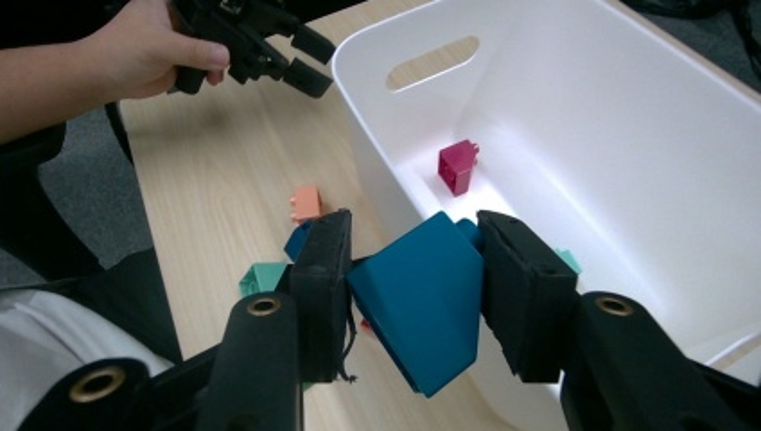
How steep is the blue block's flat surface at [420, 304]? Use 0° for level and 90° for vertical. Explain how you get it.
Normal (right, down, forward): [0.12, -0.17, -0.98]
Up: [-0.07, -0.49, -0.87]
Result: 22 degrees
